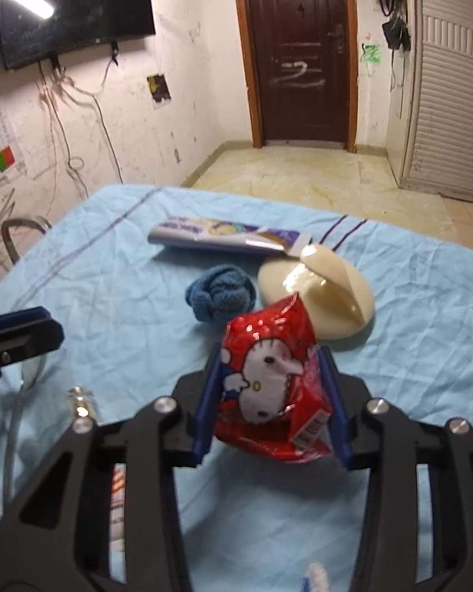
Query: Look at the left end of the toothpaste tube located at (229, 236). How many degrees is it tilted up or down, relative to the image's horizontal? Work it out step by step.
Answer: Ends: left (148, 228); right (310, 247)
Result: 7 degrees up.
